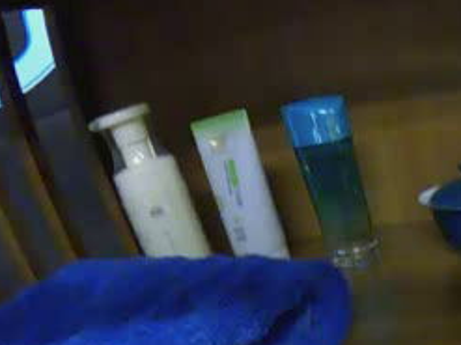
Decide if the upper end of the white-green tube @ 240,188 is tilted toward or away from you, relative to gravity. Away
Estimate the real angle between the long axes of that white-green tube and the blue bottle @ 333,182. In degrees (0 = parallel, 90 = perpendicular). 10°
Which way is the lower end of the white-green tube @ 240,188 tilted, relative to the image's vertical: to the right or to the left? Right
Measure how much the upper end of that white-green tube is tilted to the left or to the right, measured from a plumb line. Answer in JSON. {"direction": "right", "degrees": 4}
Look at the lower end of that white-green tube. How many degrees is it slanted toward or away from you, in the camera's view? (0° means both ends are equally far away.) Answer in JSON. {"direction": "away", "degrees": 2}
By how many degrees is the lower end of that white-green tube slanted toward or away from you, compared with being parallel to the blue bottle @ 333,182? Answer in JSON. {"direction": "toward", "degrees": 10}
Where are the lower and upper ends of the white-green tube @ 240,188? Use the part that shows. 265,263 and 217,114
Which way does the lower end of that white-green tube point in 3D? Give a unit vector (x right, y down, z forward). [0.29, 0.96, 0.00]
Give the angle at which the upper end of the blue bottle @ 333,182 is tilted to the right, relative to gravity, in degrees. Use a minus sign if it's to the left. 1
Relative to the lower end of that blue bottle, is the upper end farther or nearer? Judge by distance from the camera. Nearer
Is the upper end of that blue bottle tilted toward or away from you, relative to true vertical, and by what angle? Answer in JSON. {"direction": "away", "degrees": 2}
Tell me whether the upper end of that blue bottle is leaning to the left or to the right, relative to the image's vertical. Left
